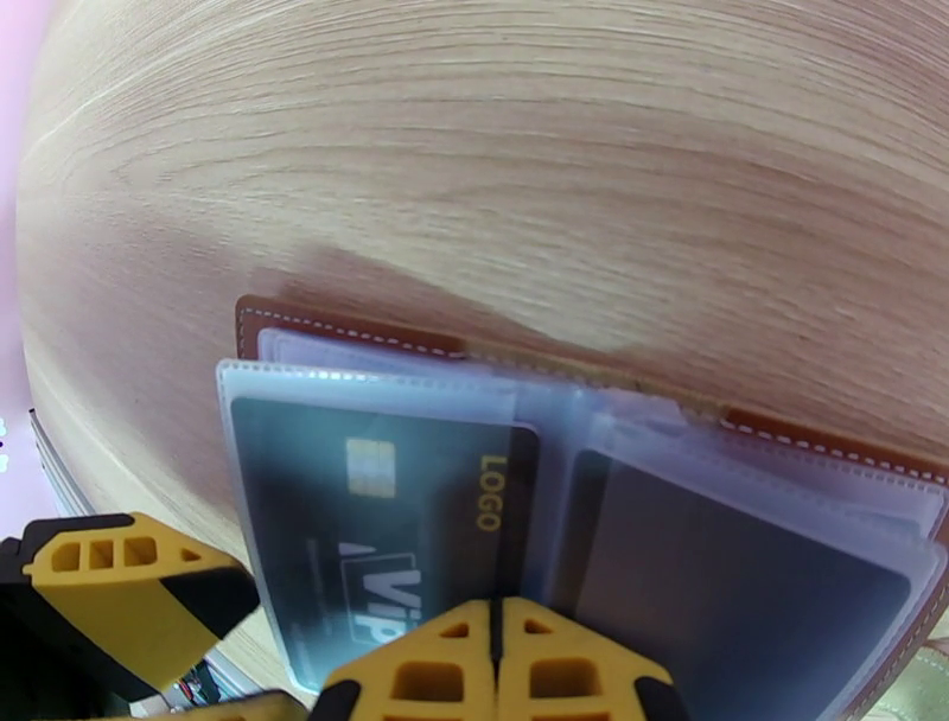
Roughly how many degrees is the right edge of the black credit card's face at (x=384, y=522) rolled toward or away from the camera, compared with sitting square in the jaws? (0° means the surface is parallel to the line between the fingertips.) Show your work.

Normal (right, down, forward): (-0.11, 0.31, -0.95)
Line between the fingertips: (1.00, -0.01, -0.03)
Result: 5 deg toward

